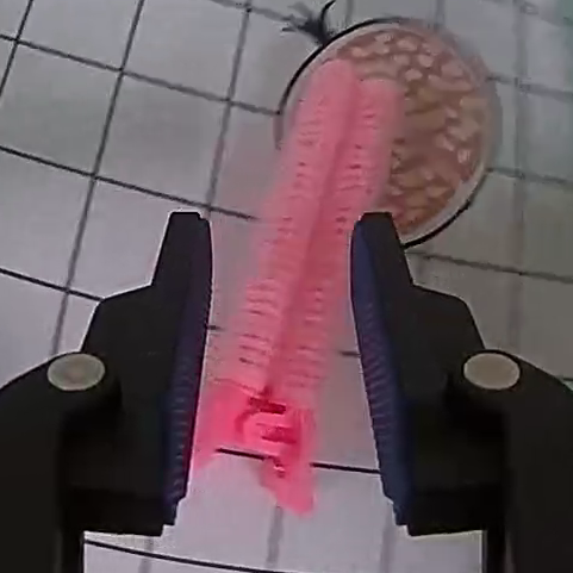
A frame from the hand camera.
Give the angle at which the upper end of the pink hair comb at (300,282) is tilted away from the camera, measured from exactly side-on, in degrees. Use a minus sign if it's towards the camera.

18

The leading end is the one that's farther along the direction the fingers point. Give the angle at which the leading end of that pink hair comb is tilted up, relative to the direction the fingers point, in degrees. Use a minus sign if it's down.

40

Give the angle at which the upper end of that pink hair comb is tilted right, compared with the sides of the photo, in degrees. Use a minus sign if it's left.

17

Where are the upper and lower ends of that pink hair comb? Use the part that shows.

(364,67) and (230,494)

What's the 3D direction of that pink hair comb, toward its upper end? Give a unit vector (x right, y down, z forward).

x=0.29, y=-0.92, z=0.27

